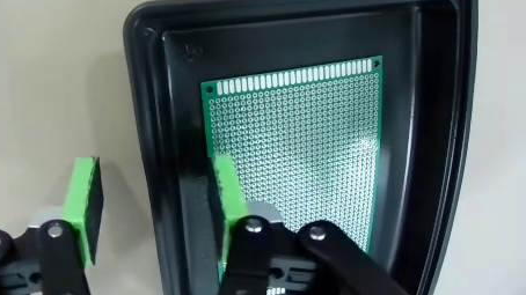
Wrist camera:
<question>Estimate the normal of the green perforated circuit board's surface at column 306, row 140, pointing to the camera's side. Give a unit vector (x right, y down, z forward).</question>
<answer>[0.26, 0.41, -0.87]</answer>
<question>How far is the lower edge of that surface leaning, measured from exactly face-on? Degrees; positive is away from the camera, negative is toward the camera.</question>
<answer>25</answer>
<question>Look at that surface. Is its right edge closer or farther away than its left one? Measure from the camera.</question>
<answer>farther away</answer>
